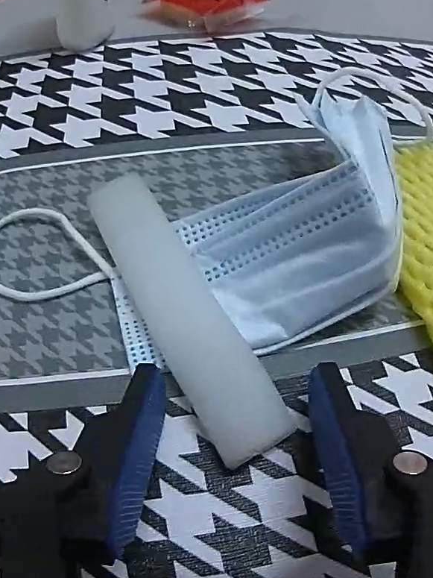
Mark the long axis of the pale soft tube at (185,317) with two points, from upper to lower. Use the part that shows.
(111,181) and (264,451)
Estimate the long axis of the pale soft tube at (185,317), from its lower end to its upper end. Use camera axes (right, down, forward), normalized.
x=-0.47, y=-0.75, z=0.47
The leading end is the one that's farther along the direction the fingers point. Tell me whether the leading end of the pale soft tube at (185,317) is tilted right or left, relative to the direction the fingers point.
left
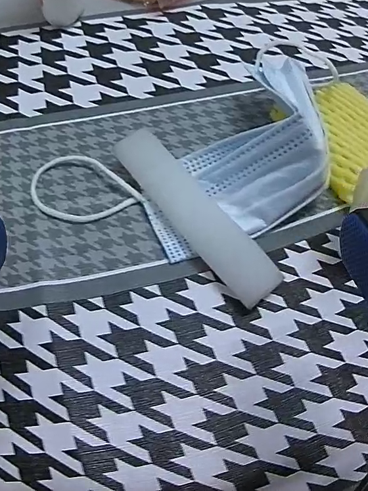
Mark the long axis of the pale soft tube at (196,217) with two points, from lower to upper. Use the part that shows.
(267,295) and (126,137)
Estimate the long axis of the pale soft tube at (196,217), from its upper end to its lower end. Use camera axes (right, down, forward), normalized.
x=0.60, y=0.73, z=-0.34
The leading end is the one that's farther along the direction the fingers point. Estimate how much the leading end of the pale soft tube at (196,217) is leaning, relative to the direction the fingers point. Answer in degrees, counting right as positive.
-38
